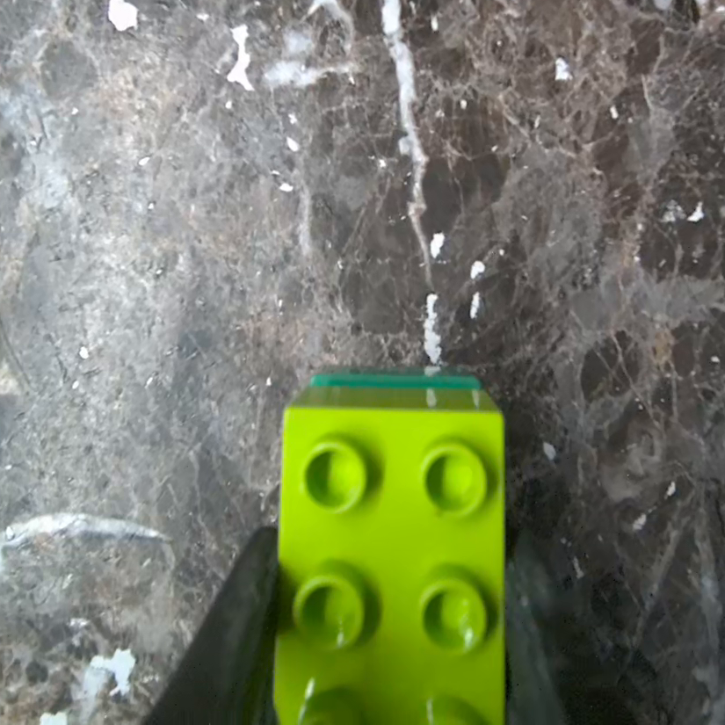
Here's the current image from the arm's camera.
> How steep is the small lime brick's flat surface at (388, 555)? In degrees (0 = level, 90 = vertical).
3 degrees
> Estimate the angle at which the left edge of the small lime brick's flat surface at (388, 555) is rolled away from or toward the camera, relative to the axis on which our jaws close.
1 degree away
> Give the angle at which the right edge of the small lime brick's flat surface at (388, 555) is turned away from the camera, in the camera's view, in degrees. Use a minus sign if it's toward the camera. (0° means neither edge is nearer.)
-1
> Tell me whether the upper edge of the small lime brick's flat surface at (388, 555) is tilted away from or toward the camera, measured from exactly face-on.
Toward
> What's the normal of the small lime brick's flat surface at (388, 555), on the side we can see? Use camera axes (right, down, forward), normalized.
[-0.06, 0.08, -1.00]
